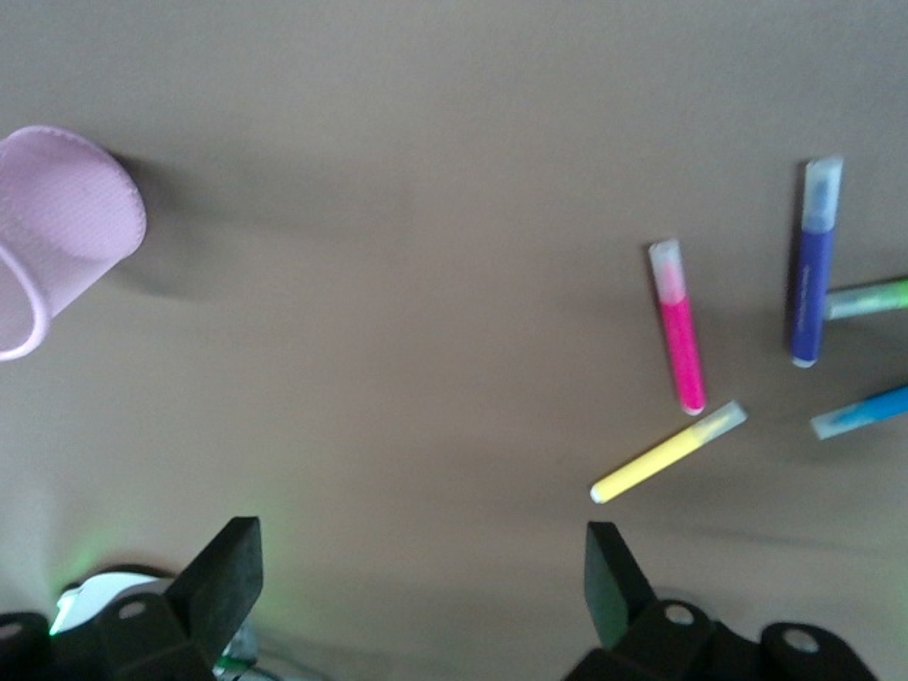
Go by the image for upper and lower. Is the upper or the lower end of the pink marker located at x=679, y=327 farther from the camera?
Lower
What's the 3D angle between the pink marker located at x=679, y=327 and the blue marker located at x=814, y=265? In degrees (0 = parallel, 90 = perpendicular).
5°
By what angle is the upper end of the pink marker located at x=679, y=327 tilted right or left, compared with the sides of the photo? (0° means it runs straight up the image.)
Left by 10°
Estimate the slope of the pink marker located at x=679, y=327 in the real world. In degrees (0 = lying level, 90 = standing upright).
1°
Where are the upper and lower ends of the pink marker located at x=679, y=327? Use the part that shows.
x=663, y=241 and x=694, y=414
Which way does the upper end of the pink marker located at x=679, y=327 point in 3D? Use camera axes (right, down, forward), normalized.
x=-0.36, y=-0.77, z=-0.52
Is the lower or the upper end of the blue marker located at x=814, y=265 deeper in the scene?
Lower
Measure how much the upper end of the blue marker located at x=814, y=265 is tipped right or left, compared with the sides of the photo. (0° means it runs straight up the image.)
Right by 6°
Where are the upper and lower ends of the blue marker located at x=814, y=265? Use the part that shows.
x=825, y=157 and x=803, y=367
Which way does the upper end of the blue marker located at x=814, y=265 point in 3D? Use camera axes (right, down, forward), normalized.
x=-0.28, y=-0.79, z=-0.55
